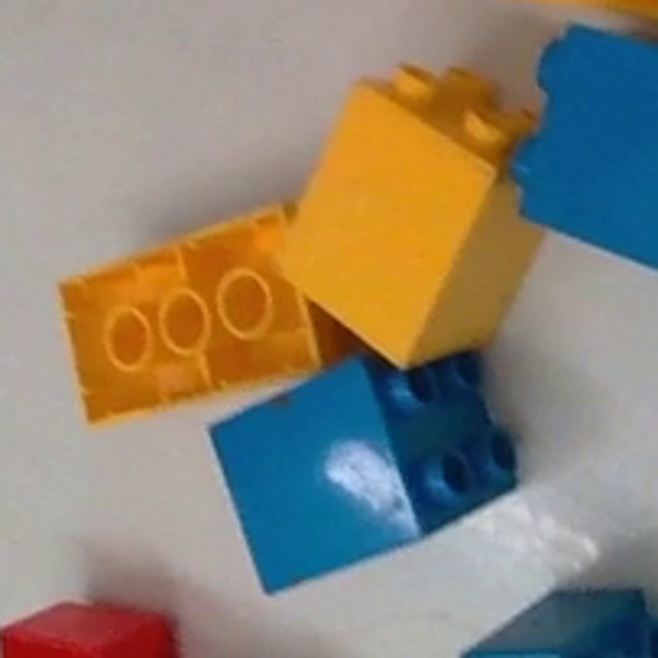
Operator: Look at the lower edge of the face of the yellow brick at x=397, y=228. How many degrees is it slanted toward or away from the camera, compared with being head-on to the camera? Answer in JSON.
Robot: {"direction": "away", "degrees": 4}
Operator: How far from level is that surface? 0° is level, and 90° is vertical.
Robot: 1 degree
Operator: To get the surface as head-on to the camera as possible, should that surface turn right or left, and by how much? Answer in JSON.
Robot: {"turn": "right", "degrees": 33}
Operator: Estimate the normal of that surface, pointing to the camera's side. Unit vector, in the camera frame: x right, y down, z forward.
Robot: [-0.59, 0.12, -0.80]
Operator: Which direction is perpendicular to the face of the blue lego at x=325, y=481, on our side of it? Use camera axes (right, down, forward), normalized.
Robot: [-0.60, 0.14, -0.79]
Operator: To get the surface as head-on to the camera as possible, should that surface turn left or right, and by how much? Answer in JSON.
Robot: {"turn": "right", "degrees": 38}
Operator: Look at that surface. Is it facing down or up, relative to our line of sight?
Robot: Down
